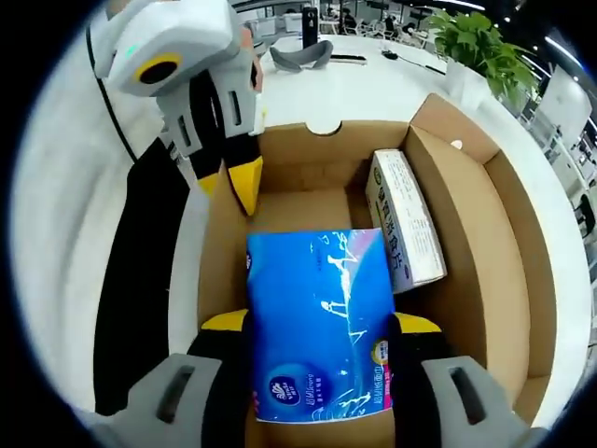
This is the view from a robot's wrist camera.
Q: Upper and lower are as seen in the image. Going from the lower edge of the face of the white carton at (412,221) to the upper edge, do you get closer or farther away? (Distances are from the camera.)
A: Farther away
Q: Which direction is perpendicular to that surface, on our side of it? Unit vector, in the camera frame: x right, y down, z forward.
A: (-0.15, -0.46, -0.88)
